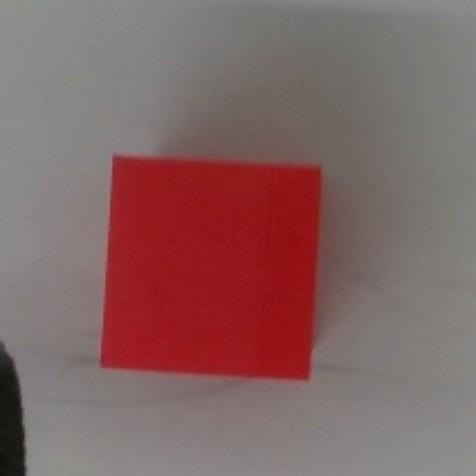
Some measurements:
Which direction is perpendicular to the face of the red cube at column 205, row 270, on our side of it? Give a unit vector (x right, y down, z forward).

(-0.05, 0.08, -1.00)

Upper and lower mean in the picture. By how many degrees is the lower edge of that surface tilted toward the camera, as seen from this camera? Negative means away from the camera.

-7

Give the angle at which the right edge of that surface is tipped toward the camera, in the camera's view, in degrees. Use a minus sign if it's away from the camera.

5

